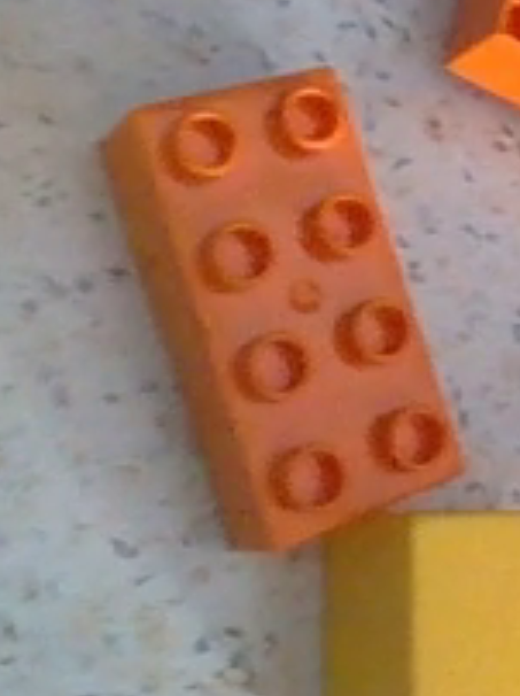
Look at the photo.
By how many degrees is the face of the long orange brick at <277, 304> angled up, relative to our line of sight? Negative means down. 7
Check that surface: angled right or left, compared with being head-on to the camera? Right
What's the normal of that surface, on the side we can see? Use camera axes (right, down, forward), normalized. (0.28, -0.08, -0.96)
